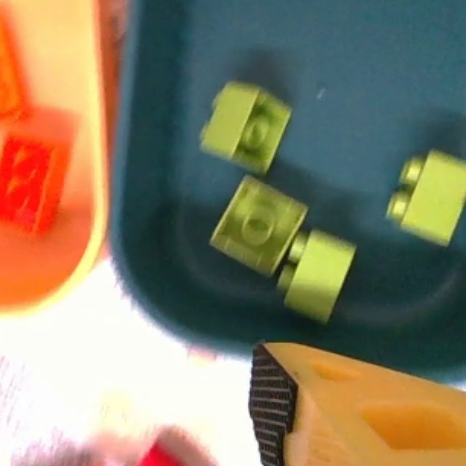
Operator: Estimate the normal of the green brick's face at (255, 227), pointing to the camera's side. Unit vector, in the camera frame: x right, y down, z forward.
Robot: x=-0.14, y=-0.01, z=-0.99
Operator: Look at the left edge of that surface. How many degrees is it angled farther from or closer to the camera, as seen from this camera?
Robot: farther from the camera by 6°
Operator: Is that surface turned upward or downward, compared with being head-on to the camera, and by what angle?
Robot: upward by 1°
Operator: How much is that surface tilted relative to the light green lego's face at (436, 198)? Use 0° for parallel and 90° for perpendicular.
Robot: 1°
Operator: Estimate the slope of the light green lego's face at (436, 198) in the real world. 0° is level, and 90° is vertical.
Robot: 1°
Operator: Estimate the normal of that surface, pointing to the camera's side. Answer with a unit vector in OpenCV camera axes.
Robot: x=-0.13, y=0.00, z=-0.99
